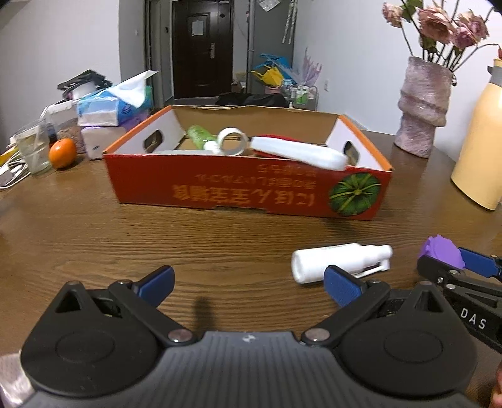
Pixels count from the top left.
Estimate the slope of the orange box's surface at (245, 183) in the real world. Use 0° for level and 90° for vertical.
87°
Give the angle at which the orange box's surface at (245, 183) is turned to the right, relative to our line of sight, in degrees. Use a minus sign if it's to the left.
-6
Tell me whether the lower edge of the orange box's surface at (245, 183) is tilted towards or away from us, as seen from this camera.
Away
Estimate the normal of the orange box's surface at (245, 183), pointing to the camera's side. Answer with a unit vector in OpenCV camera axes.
[-0.07, 0.63, -0.77]
